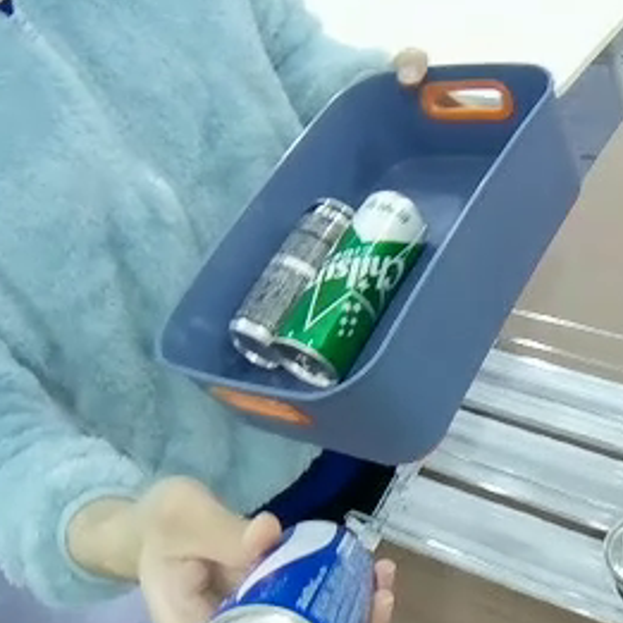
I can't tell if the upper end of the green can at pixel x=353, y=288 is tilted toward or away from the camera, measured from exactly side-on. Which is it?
Away.
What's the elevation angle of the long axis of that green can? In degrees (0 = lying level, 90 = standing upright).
1°.
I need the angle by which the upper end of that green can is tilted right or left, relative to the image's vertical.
31° right.
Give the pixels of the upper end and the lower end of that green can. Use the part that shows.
x=409, y=199 and x=300, y=379
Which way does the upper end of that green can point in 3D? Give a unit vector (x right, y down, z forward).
(0.47, -0.80, 0.38)
